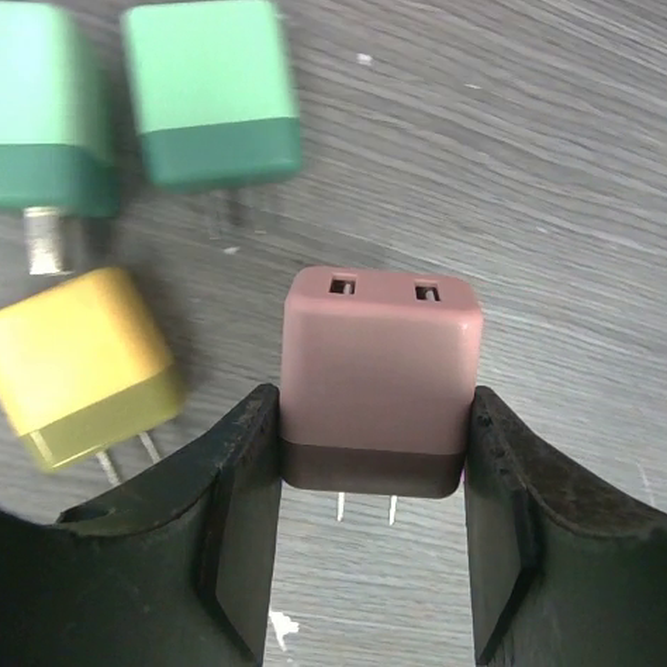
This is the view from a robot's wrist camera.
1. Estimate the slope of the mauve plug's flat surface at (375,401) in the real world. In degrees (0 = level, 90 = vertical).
18°
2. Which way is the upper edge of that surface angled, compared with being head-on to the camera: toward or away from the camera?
Toward the camera
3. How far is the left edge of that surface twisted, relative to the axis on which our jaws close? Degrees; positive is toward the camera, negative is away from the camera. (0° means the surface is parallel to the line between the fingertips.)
0
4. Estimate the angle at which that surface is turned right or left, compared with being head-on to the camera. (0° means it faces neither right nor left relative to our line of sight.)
0°
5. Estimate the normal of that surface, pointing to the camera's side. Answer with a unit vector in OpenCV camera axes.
[-0.07, 0.33, -0.94]
